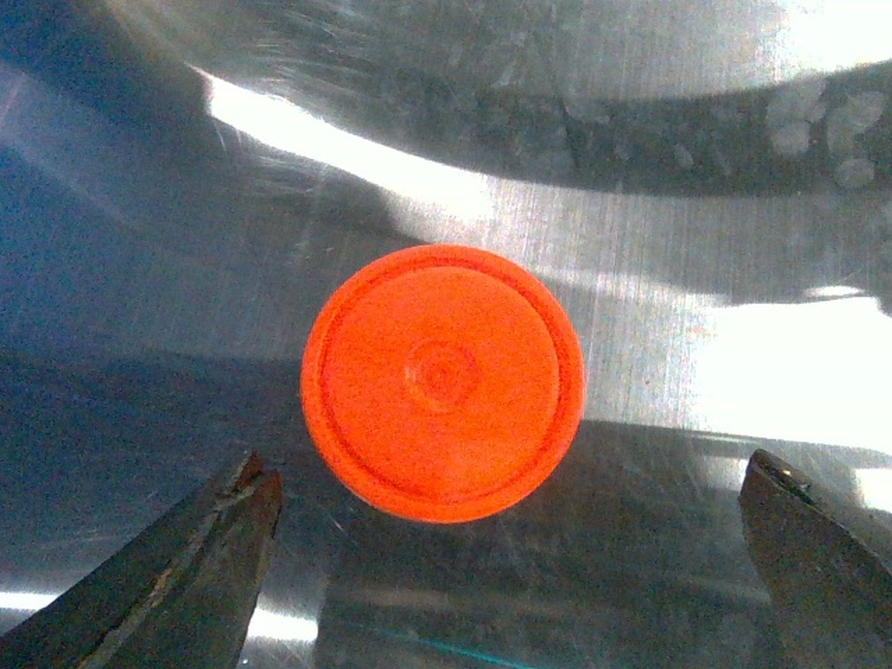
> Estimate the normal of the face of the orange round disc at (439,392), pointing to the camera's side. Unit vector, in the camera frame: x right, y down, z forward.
(-0.05, -0.07, -1.00)
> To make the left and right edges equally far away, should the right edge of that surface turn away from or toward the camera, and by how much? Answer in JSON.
{"turn": "away", "degrees": 3}
